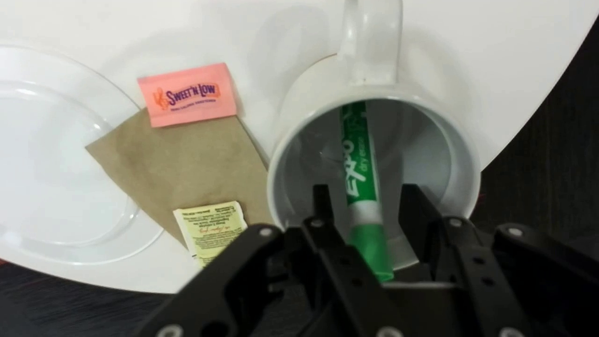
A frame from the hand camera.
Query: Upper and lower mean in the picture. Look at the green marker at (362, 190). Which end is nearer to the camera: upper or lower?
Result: Lower.
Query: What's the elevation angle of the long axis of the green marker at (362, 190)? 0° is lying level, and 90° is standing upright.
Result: 55°.
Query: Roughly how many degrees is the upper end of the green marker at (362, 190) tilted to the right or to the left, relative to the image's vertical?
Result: 8° left.
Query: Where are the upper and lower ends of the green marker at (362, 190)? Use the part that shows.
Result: (349, 103) and (376, 281)
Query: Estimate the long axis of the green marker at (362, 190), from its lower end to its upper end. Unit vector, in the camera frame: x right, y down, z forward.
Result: x=-0.05, y=-0.88, z=0.47
